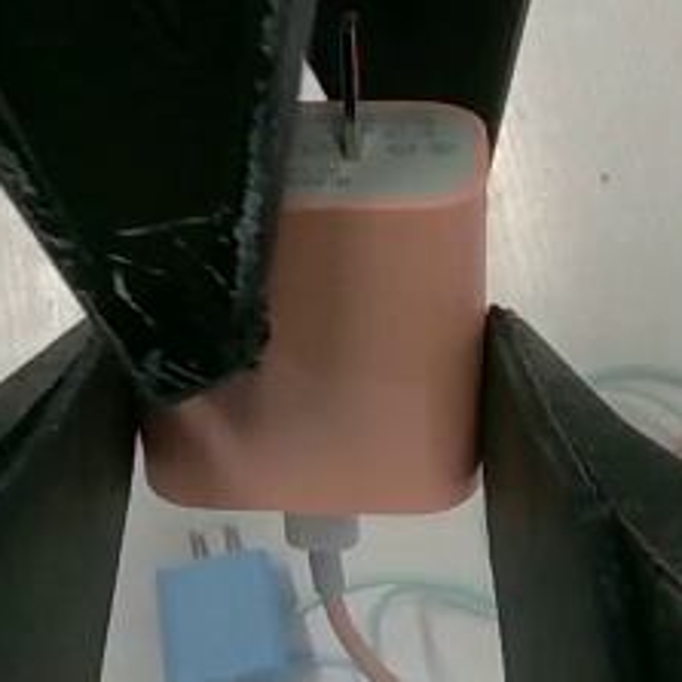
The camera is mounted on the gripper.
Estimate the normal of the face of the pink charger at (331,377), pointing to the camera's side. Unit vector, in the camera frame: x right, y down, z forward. x=0.02, y=0.47, z=-0.88
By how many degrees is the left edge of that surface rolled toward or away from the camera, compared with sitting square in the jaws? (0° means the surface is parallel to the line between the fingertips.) 2 degrees toward the camera
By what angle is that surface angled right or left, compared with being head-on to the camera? 1 degree right
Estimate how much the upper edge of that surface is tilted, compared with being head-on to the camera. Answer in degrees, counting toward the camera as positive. 30
